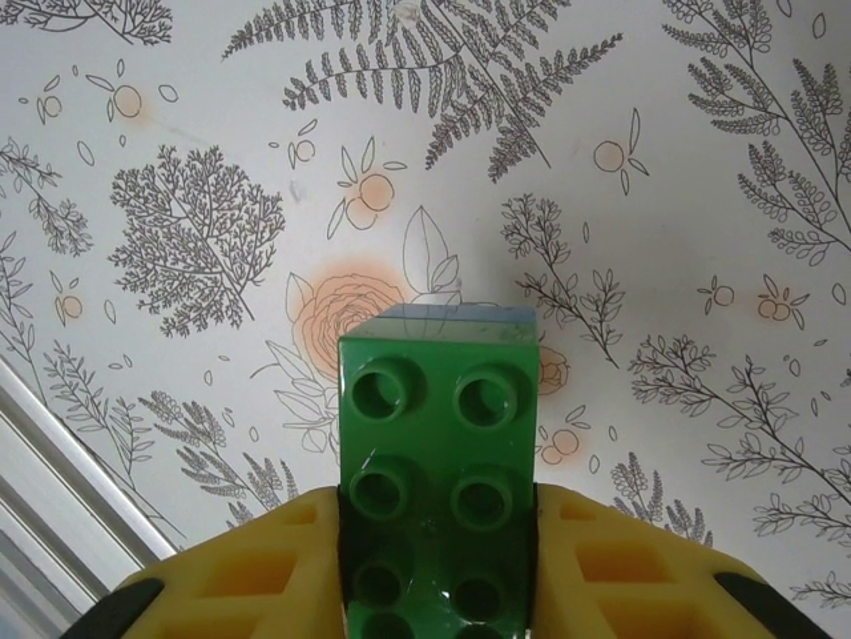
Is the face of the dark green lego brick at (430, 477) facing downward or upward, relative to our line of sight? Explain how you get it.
Normal (right, down, forward): [-0.13, 0.15, -0.98]
Result: down
